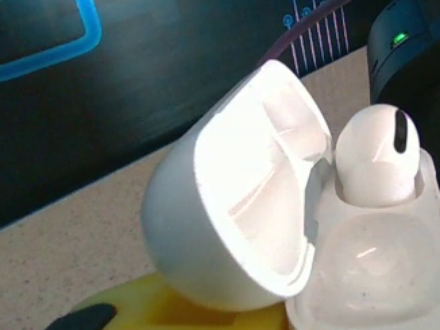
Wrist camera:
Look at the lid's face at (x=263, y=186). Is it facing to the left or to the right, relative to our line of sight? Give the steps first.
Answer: Normal (right, down, forward): (0.79, -0.43, -0.44)
Result: To the right
